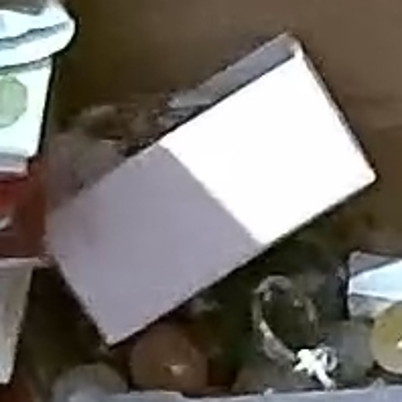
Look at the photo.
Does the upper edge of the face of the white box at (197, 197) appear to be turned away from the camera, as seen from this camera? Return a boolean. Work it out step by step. Normal (right, down, forward): [0.00, 0.27, -0.96]
Result: False
